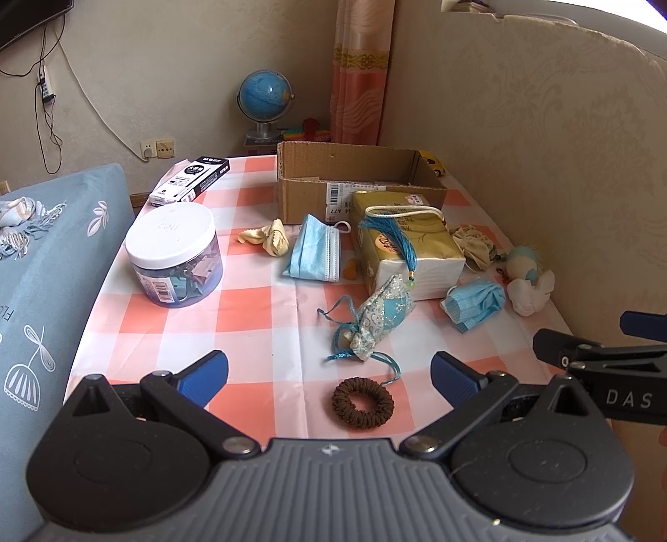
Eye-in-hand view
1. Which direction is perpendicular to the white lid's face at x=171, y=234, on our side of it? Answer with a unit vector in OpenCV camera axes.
(0.12, -0.71, -0.70)
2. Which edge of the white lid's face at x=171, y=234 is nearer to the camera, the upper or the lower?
lower
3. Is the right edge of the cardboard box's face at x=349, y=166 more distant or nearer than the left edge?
more distant
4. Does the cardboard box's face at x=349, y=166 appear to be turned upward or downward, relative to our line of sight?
down
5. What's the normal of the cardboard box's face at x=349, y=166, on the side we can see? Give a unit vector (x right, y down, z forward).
(0.11, 0.59, -0.80)
